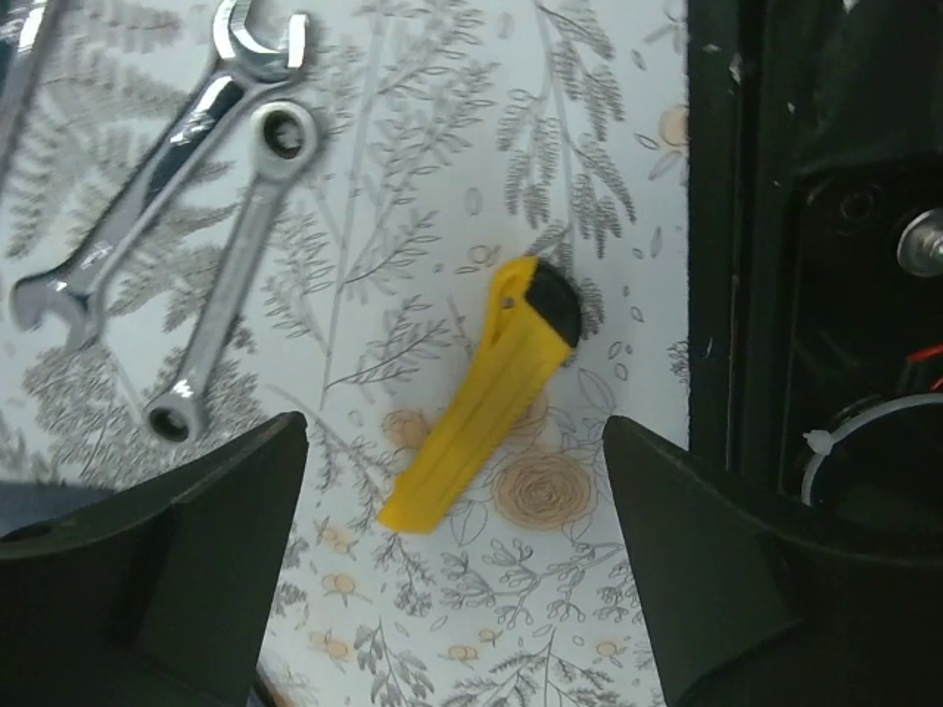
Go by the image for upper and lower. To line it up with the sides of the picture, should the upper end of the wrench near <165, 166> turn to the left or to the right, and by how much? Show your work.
Ends: upper <292, 0>; lower <38, 336>
Result: turn it left by 37 degrees

